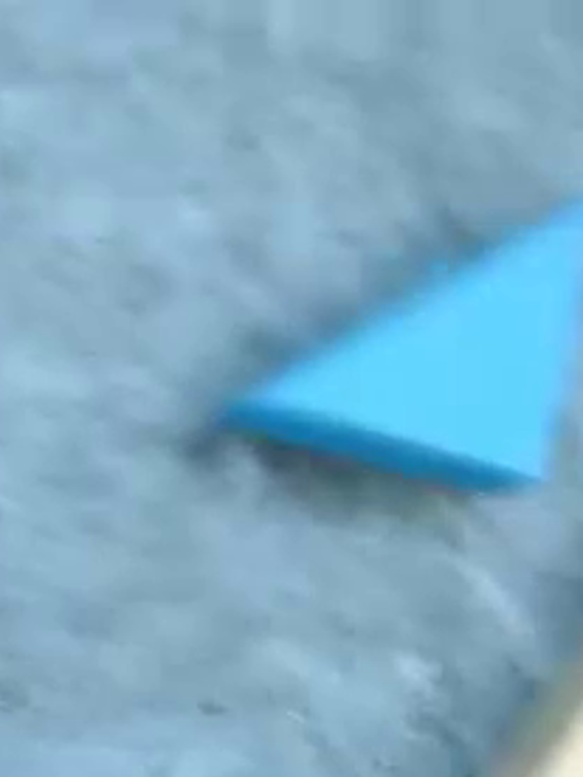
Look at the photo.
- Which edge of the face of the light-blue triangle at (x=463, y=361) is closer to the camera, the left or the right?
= the left edge
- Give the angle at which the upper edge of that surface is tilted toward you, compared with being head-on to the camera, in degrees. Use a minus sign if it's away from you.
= -18
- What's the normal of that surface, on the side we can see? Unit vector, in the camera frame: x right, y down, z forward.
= x=0.49, y=-0.24, z=-0.84
